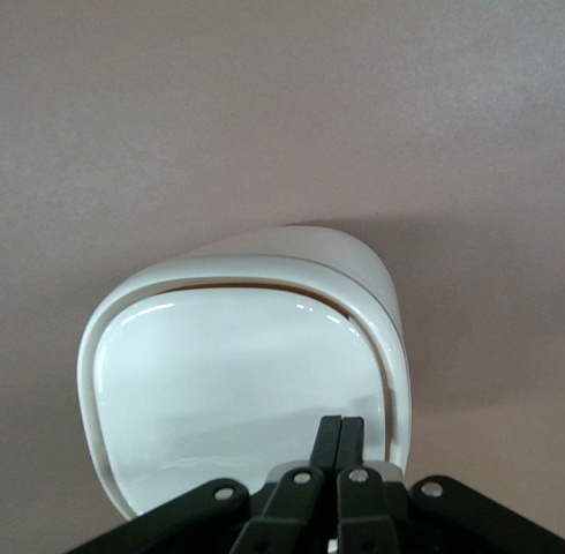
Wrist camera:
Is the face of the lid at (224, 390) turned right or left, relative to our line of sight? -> Left
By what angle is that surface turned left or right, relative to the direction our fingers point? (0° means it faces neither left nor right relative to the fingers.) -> Left by 3 degrees
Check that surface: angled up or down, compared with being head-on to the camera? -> Down
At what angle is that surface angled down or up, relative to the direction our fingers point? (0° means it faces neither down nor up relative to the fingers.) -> Down by 7 degrees
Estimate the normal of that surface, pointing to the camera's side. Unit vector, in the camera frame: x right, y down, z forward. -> x=-0.25, y=0.24, z=-0.94
